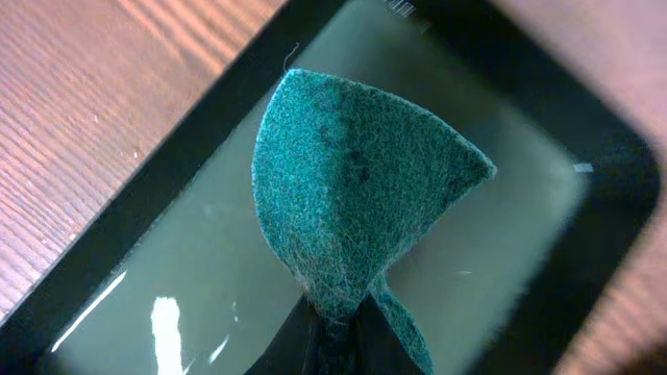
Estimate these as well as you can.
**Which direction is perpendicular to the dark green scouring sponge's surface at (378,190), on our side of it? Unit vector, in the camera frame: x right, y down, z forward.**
x=0.10, y=-0.18, z=-0.98

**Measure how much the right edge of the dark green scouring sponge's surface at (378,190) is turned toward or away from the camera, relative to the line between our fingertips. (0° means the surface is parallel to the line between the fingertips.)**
away by 6 degrees

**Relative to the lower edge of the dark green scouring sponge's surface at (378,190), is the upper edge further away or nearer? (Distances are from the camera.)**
further away

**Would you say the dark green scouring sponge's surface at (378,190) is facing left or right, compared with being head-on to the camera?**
right

